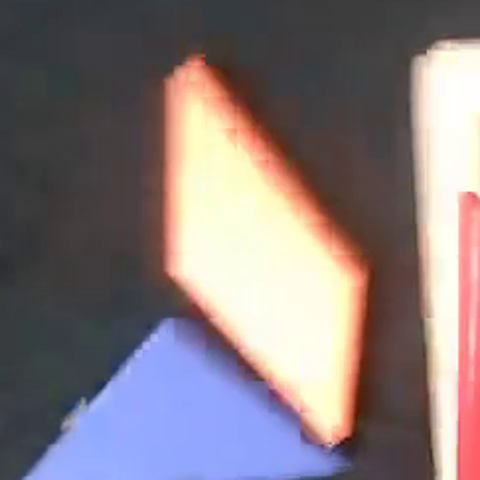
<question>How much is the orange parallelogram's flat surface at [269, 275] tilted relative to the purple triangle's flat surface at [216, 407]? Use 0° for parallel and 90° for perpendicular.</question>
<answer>13°</answer>
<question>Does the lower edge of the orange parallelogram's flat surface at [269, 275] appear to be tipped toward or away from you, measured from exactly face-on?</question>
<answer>away</answer>
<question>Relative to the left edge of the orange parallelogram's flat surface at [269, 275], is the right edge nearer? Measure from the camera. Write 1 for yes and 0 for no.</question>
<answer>1</answer>
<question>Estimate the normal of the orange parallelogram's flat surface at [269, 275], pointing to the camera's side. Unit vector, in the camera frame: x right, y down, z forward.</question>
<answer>x=-0.36, y=0.14, z=-0.92</answer>
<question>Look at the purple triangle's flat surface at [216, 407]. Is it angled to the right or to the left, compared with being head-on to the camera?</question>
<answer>left</answer>
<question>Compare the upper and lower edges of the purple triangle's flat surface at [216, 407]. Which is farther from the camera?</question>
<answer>lower</answer>
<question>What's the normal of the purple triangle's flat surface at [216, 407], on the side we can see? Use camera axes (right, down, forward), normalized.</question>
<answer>x=-0.15, y=0.09, z=-0.99</answer>
